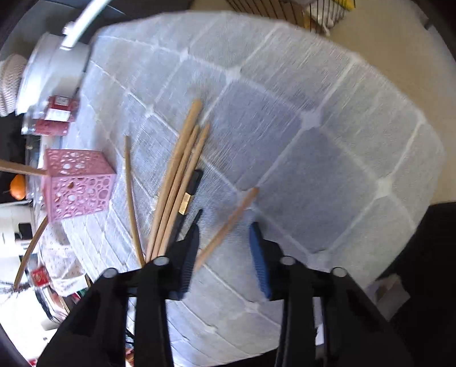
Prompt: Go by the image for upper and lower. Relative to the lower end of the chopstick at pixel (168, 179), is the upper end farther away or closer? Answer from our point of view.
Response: Closer.

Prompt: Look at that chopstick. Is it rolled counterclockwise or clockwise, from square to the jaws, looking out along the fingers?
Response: Clockwise.

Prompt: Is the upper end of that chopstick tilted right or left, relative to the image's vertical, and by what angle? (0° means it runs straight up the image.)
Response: 18 degrees right.

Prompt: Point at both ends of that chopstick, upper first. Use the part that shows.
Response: (199, 99) and (146, 262)

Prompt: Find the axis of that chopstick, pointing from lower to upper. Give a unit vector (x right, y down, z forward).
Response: (0.40, -0.88, -0.26)

